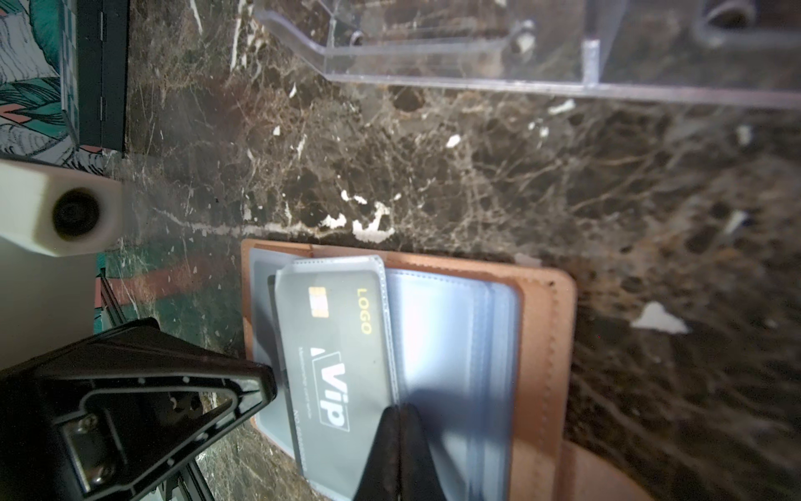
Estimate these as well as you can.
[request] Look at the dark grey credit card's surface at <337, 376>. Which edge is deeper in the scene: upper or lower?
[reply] the lower edge
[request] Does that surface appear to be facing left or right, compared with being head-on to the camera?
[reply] left
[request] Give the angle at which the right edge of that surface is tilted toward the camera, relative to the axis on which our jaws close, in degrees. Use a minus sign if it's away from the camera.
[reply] 28
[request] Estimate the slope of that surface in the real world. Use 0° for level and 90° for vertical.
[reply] 9 deg
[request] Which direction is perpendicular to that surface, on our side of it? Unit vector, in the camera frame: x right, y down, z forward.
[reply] x=-0.46, y=0.12, z=-0.88
